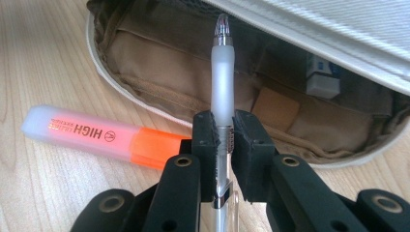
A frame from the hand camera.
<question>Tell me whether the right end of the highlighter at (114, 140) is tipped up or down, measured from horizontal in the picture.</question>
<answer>Down.</answer>
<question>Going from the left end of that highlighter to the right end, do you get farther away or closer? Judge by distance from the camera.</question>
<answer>Closer.</answer>
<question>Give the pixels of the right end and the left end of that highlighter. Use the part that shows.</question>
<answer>(184, 156) and (24, 119)</answer>
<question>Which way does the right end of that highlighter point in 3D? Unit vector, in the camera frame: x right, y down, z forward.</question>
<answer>(0.97, 0.20, -0.11)</answer>
